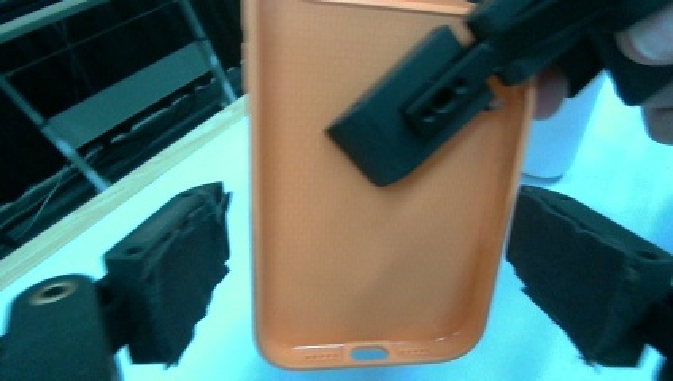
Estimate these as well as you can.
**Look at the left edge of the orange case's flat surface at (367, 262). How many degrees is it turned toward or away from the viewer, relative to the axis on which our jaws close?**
2 degrees toward

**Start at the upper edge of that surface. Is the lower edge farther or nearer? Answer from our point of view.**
farther

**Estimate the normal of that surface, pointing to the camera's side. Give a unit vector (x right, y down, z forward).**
[0.04, 0.09, -0.99]

